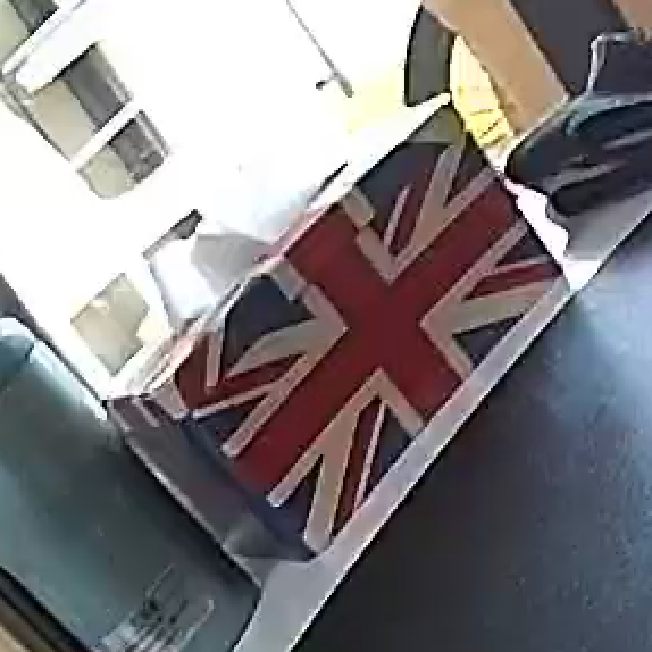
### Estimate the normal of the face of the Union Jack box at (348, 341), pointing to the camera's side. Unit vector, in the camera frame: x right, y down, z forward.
(0.40, -0.05, -0.91)

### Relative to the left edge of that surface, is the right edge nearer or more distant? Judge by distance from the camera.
more distant

